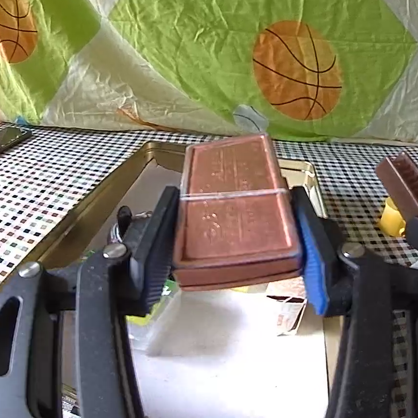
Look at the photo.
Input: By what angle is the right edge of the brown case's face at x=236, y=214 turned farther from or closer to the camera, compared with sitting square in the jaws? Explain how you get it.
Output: Normal (right, down, forward): [-0.16, -0.67, -0.72]
Line between the fingertips: [1.00, 0.01, -0.07]
Result: closer to the camera by 7°
